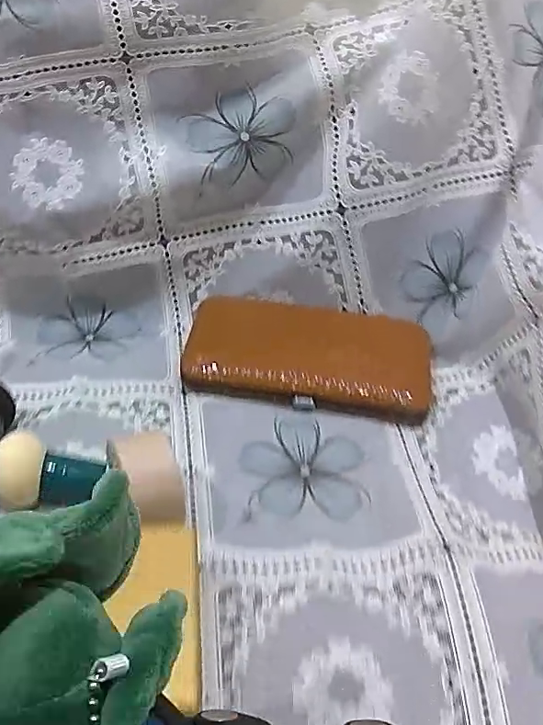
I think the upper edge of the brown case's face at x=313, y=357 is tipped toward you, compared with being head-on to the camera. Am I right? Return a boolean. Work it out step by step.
Normal (right, down, forward): [0.01, -0.71, -0.71]
Result: False

